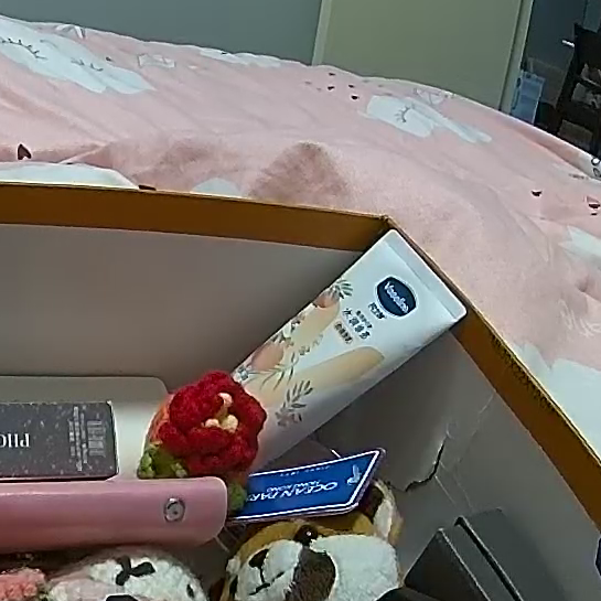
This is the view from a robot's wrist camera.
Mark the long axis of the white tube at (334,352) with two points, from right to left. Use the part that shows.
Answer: (429,264) and (235,437)
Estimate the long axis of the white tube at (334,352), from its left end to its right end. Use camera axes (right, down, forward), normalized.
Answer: [0.75, -0.65, 0.14]
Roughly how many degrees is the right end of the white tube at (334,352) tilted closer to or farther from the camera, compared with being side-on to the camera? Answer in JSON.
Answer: {"direction": "farther", "degrees": 8}
